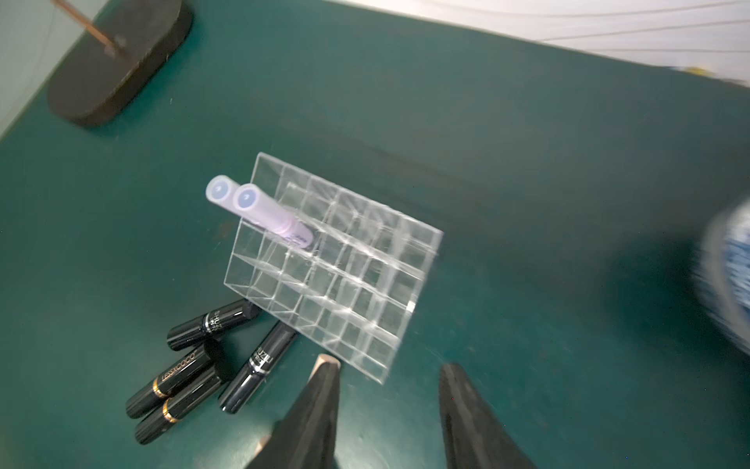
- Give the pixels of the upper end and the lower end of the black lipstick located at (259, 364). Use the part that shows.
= (288, 325) and (224, 411)
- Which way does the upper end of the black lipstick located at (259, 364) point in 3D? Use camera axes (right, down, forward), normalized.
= [0.61, -0.78, 0.10]
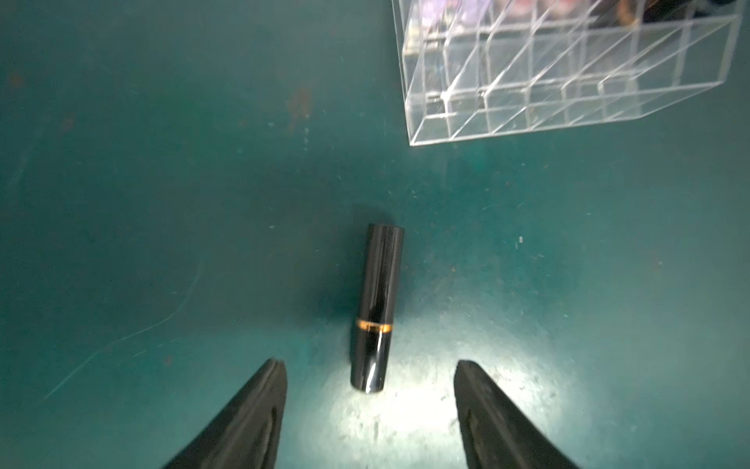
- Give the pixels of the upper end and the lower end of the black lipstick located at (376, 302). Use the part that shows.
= (388, 224) and (363, 392)
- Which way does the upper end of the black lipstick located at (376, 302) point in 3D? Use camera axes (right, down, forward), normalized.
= [0.16, -0.99, 0.05]
